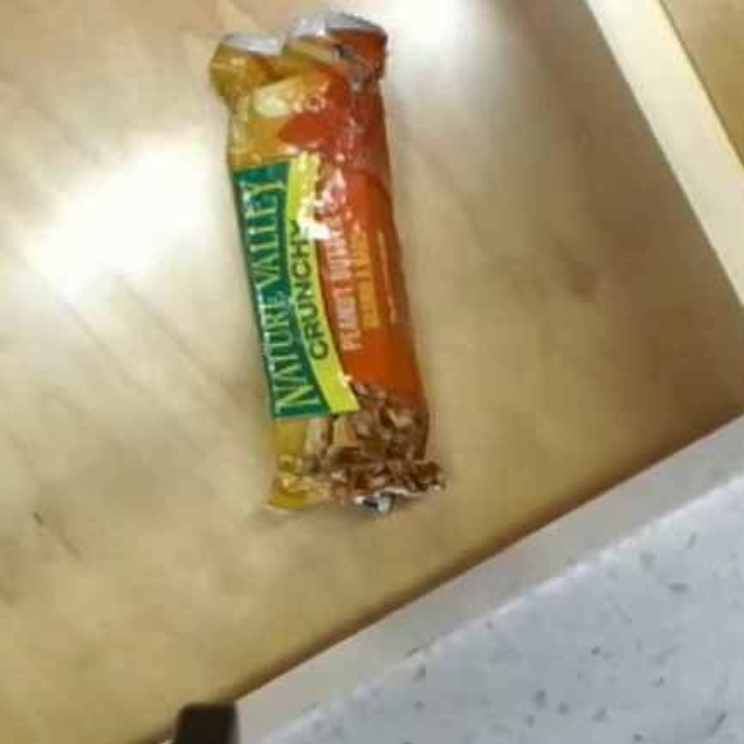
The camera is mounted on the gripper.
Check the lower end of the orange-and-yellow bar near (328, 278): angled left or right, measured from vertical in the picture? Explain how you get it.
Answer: Ends: lower (362, 513); upper (291, 19)
Result: right
